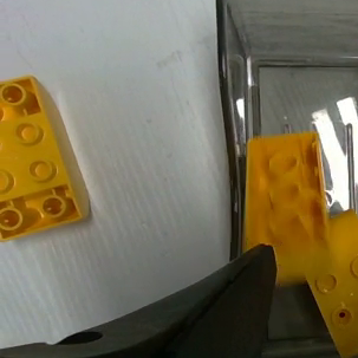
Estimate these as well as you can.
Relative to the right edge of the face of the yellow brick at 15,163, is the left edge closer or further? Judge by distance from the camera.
Further
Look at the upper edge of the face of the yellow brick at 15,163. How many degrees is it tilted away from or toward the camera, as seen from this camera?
4 degrees away from the camera
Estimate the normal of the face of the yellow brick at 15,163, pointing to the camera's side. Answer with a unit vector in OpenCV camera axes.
(-0.12, -0.05, -0.99)
